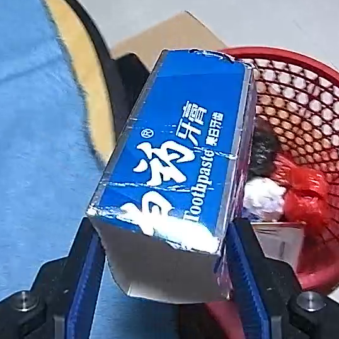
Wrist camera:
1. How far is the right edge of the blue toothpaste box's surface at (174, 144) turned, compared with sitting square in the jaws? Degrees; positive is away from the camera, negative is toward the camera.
0
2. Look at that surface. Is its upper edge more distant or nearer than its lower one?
more distant
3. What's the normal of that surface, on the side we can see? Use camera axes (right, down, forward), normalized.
(0.03, -0.63, -0.77)
